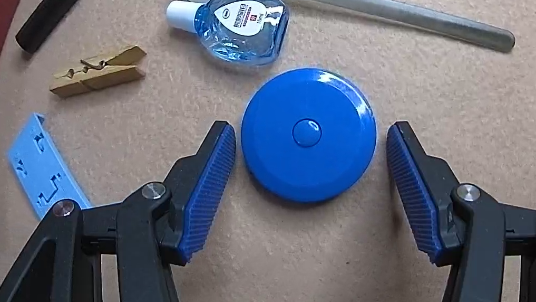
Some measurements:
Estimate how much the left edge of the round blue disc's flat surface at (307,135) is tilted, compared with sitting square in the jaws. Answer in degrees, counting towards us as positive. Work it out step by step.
Normal (right, down, forward): x=-0.20, y=0.01, z=-0.98
Line between the fingertips: x=0.99, y=0.02, z=-0.12
Result: -5

